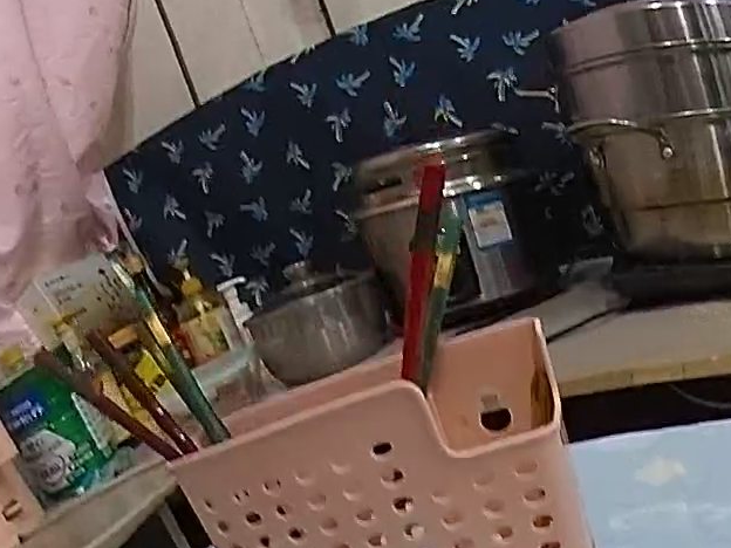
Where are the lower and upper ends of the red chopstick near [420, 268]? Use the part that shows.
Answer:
[408, 379] and [436, 158]
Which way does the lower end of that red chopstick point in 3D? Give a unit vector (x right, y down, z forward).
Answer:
(-0.06, 0.98, 0.21)
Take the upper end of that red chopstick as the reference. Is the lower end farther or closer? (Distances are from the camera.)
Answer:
farther
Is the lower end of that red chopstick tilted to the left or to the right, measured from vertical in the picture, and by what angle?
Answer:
left by 7 deg
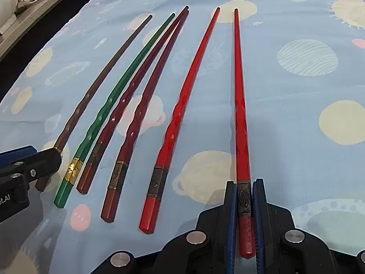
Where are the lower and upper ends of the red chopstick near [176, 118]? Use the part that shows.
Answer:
[145, 233] and [218, 7]
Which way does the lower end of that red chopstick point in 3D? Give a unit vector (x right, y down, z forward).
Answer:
(-0.24, 0.82, -0.51)
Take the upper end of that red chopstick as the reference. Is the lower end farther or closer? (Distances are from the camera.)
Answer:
closer
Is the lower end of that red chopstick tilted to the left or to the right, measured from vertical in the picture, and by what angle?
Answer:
left by 18 deg
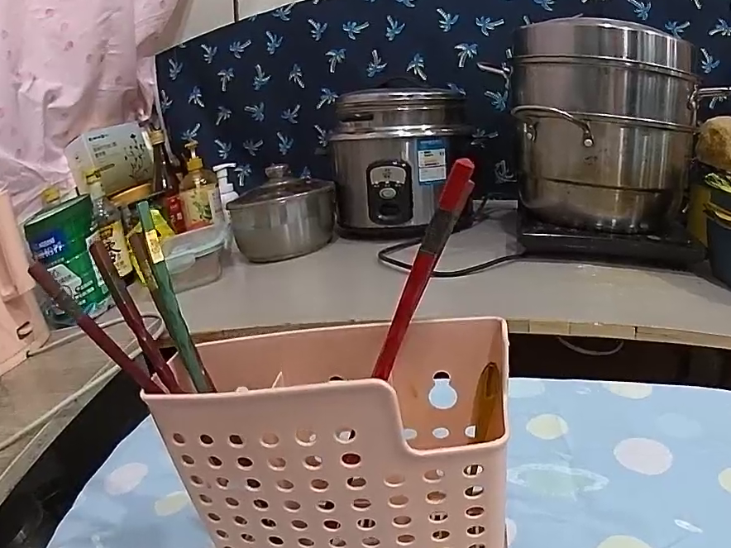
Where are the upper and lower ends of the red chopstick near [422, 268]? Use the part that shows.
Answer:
[471, 160] and [378, 379]
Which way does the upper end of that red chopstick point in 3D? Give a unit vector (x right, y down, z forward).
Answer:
(0.30, -0.88, -0.38)
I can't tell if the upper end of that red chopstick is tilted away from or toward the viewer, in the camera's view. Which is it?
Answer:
toward
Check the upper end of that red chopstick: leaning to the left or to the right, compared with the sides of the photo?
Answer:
right
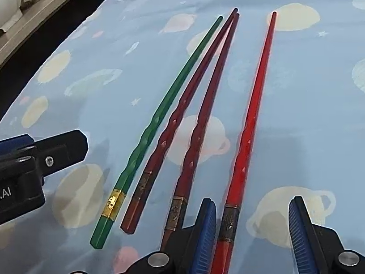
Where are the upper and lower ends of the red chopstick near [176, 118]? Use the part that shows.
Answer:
[237, 8] and [125, 232]
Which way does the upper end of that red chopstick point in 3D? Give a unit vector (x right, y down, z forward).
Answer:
(0.36, -0.79, 0.49)
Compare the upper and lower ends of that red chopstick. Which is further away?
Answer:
upper
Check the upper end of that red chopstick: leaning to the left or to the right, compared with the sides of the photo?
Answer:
right
